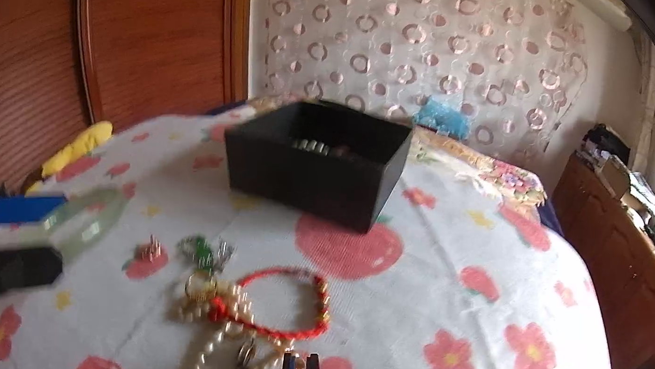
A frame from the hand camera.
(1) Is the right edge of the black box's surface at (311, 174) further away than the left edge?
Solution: Nope
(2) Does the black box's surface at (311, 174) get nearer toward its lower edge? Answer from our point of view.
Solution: Nope
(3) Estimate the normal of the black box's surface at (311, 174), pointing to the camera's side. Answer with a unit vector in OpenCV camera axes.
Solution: x=-0.40, y=0.42, z=-0.81
